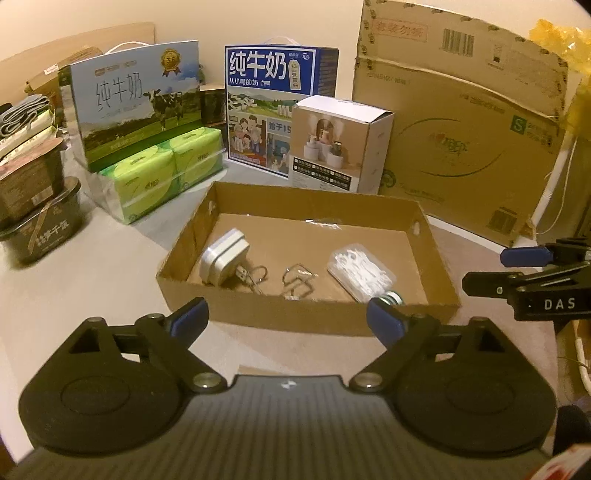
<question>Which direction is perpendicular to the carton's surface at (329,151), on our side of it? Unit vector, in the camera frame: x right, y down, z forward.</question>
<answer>(-0.57, 0.51, -0.65)</answer>
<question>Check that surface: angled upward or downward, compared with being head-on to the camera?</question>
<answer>Down.</answer>
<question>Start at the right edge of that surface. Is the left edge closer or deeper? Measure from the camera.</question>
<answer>Deeper.</answer>
